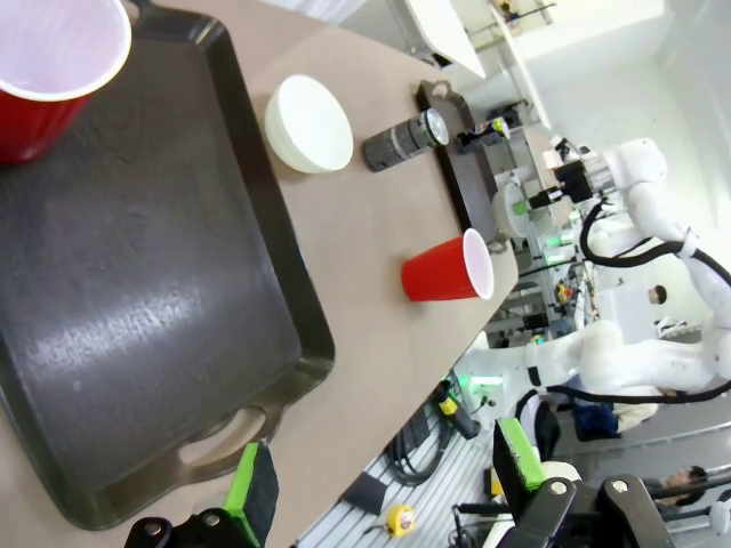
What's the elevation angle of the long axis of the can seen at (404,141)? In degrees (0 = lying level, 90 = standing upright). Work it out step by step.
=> Ends: left (364,159); right (445,123)
Axis, right to left (right, down, forward): [-0.79, 0.22, 0.57]
Up: [0.80, -0.21, -0.56]
Result: 89°.
